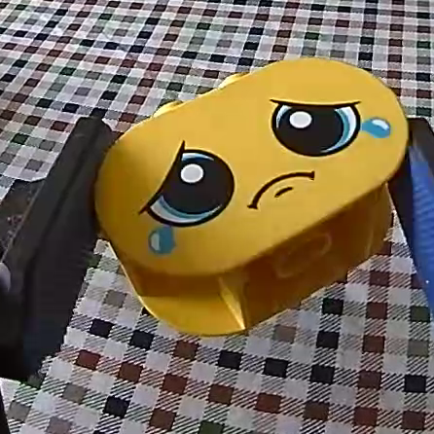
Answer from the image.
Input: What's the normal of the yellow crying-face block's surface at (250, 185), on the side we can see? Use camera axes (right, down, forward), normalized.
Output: [-0.12, -0.51, -0.85]
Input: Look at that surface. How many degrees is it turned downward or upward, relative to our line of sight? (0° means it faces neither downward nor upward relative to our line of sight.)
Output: 34 degrees up.
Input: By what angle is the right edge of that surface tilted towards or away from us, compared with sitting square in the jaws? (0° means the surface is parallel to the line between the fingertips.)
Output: 5 degrees towards.
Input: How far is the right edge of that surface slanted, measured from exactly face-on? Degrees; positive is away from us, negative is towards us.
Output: -5
